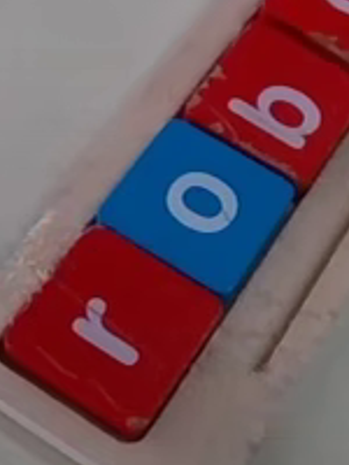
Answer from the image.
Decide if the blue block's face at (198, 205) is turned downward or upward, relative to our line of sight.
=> upward
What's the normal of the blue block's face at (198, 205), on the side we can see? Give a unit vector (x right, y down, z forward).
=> (0.16, -0.50, -0.85)
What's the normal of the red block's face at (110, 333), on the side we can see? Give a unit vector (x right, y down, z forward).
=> (0.15, -0.47, -0.87)
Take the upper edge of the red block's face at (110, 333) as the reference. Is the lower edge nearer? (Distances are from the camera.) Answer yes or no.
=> yes
